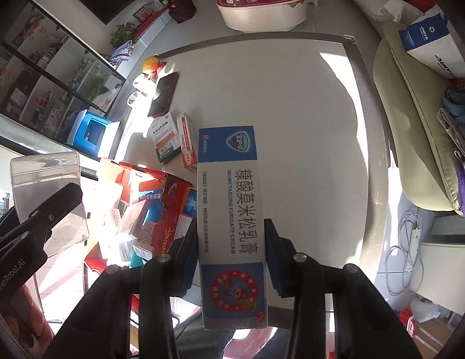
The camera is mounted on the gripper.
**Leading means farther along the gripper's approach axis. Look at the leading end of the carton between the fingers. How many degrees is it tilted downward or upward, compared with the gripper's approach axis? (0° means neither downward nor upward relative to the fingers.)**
54 degrees up

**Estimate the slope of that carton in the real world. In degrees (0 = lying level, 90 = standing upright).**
6 degrees

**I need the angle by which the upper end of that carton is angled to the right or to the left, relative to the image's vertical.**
2 degrees left

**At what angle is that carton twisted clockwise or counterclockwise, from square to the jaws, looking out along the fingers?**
3 degrees CCW

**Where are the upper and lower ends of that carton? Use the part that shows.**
(227, 127) and (236, 330)

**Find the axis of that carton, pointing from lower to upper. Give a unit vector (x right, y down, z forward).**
x=-0.04, y=-0.93, z=0.35

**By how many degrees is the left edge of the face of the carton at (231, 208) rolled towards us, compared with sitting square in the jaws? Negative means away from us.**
-2

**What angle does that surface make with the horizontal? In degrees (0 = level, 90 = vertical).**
16 degrees

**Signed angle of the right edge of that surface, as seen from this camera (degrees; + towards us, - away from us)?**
2

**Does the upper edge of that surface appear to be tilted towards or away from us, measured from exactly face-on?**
Away

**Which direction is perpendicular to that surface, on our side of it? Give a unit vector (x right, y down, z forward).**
x=-0.03, y=-0.33, z=-0.94

